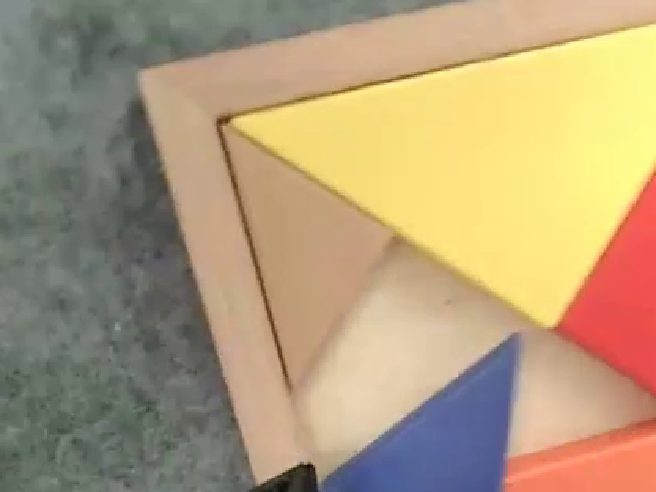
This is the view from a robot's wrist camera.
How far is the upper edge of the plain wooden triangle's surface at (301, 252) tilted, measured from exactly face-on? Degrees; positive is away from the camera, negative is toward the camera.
-1
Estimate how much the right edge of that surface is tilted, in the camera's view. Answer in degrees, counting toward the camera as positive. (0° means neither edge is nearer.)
-4
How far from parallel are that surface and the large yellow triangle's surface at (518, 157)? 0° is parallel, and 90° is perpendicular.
2 degrees
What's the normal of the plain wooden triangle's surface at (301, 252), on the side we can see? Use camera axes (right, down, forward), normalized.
x=0.10, y=0.01, z=-0.99
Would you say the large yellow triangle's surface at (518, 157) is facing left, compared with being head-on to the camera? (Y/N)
N
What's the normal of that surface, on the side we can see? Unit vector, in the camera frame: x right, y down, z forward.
x=0.09, y=-0.01, z=-1.00
